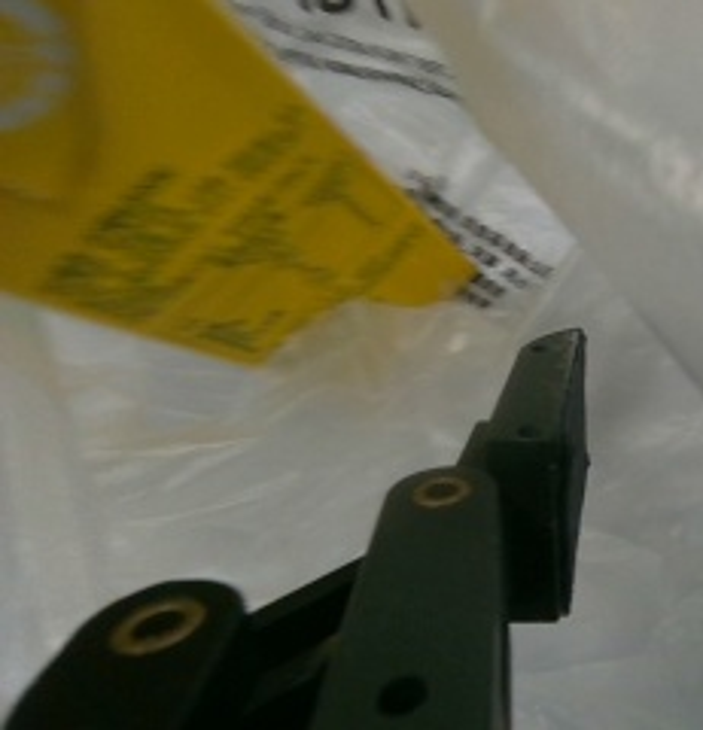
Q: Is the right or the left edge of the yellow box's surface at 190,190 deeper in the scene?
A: Right.
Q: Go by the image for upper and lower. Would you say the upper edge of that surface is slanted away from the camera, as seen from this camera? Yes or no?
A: No.
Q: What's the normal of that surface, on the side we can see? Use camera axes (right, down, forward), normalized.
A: [0.57, 0.68, -0.46]
